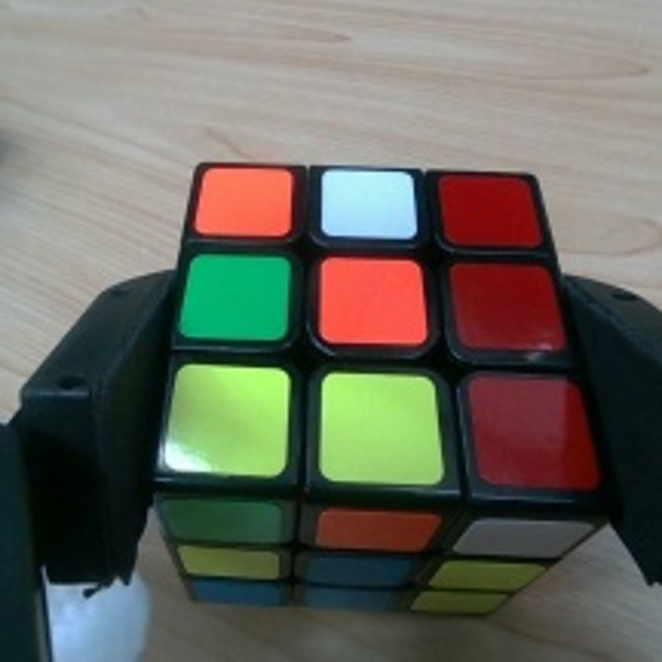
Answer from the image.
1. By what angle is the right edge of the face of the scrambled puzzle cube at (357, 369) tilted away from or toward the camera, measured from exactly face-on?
5 degrees away
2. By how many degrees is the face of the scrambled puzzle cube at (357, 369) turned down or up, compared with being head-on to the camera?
30 degrees up
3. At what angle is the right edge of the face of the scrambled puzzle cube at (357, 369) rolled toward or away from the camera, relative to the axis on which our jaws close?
1 degree toward
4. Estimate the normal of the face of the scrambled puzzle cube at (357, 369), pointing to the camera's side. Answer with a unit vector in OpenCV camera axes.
x=0.04, y=-0.54, z=-0.84
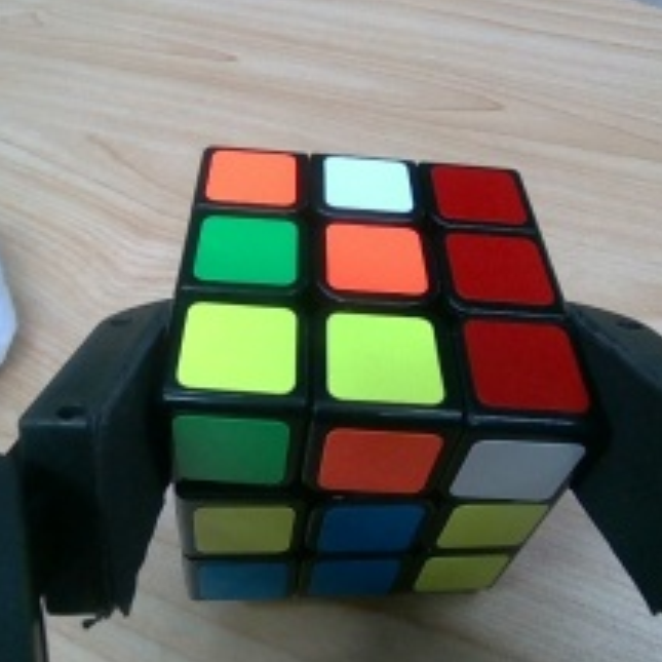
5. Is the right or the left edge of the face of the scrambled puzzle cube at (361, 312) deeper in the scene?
Right
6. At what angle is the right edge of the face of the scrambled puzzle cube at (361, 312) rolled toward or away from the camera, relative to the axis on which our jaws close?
4 degrees away
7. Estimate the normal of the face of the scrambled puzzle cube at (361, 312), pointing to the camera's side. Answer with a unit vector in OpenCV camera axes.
x=0.11, y=-0.64, z=-0.76
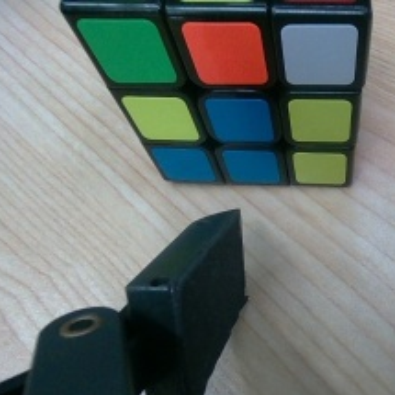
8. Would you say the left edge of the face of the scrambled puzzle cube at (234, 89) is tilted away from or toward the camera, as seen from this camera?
Away
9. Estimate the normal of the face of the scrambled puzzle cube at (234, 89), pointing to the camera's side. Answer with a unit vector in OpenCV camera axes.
x=-0.18, y=0.84, z=-0.52
